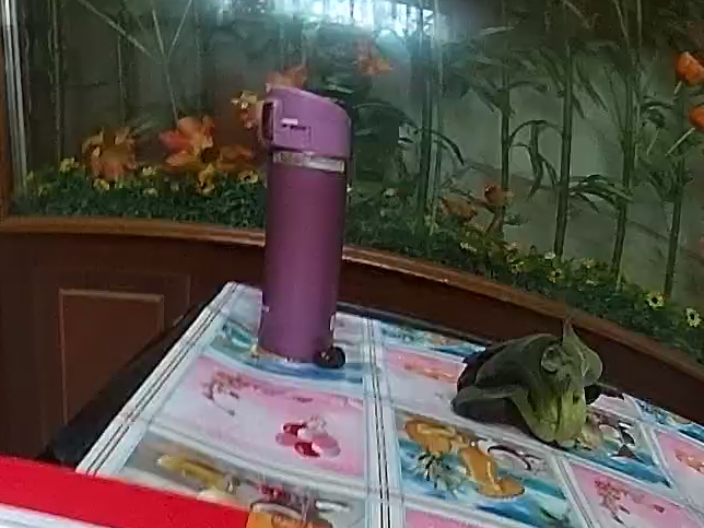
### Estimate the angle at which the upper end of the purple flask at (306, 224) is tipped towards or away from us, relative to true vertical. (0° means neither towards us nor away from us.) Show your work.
Ends: upper (307, 89); lower (296, 361)
Axis, lower to upper (right, down, forward): (0.13, -0.98, -0.16)
Up: (0.21, -0.97, -0.14)
Result: Towards by 1°

